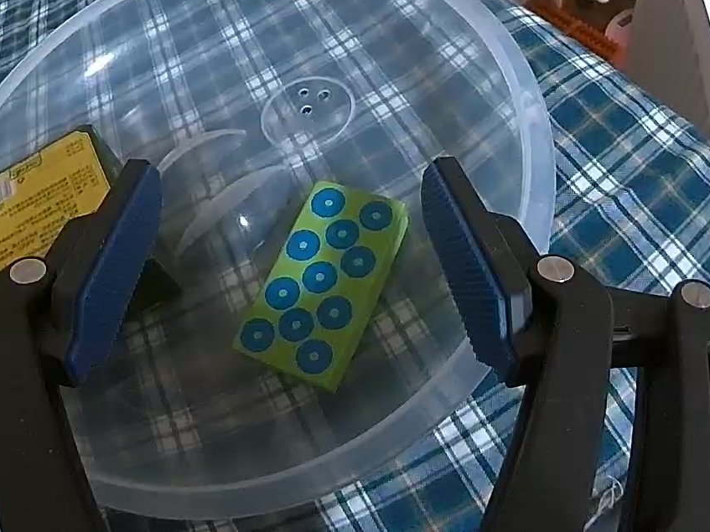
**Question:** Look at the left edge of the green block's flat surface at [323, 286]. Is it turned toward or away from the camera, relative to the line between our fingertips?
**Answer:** away

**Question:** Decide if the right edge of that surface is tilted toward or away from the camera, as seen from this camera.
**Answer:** toward

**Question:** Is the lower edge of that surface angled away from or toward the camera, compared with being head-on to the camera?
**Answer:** toward

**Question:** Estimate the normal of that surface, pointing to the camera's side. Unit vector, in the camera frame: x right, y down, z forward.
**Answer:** x=-0.14, y=-0.35, z=-0.93

